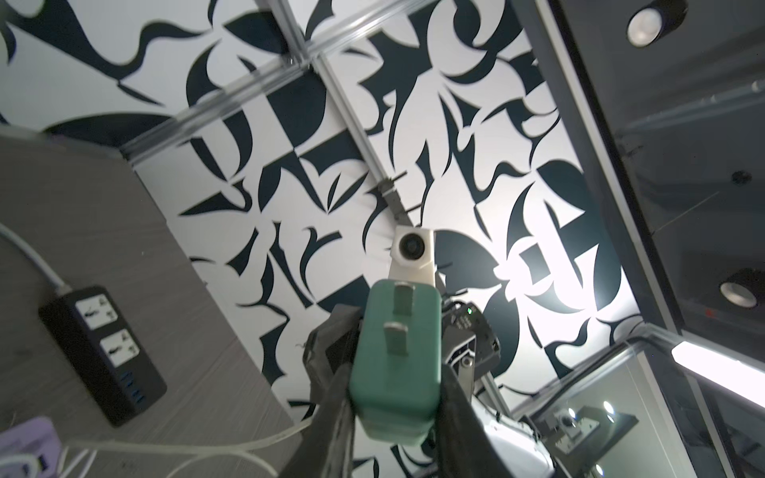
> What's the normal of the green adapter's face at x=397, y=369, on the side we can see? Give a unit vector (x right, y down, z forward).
x=0.00, y=-0.70, z=-0.72
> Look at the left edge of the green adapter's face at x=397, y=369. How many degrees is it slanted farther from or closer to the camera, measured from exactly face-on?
3 deg closer
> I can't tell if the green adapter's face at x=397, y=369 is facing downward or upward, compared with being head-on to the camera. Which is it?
up
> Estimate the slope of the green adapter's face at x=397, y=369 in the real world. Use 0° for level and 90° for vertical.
70 deg
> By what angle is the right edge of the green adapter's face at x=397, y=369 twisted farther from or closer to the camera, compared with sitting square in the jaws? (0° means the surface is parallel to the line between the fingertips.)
2 deg farther
